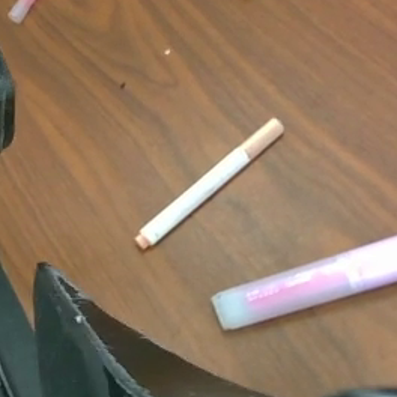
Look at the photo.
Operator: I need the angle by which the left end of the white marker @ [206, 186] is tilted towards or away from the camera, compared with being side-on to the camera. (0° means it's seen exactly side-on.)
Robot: Towards by 14°.
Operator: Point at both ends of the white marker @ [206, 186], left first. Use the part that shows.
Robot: [137, 244] and [281, 123]
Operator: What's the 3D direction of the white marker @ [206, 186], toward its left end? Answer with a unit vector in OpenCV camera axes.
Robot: (-0.72, 0.65, -0.22)
